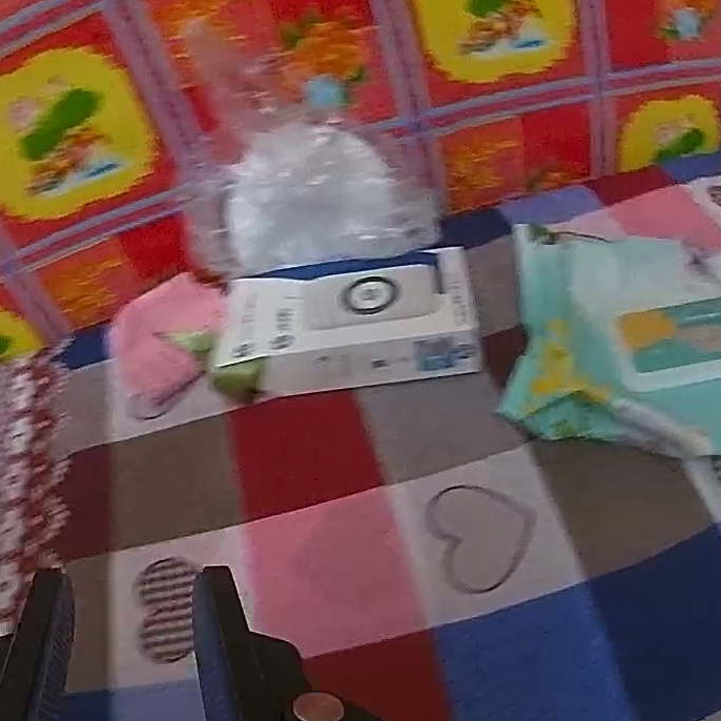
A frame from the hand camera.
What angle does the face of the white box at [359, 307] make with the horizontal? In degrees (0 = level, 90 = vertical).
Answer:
1 degree.
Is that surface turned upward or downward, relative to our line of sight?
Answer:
Upward.
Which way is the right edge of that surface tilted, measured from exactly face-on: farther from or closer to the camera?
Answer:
Closer to the camera.
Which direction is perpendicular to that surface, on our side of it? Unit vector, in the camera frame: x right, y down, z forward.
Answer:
[-0.19, -0.68, -0.71]
